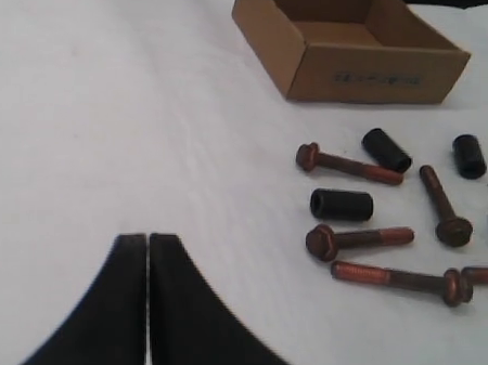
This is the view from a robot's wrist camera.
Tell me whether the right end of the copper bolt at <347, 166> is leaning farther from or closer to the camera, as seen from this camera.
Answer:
Farther.
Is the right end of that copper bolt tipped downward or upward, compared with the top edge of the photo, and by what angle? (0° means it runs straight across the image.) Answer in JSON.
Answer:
{"direction": "down", "degrees": 14}
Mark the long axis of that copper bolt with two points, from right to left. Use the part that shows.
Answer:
<402, 180> and <296, 153>
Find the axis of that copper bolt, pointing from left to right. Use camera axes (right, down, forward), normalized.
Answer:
(0.93, 0.22, 0.30)
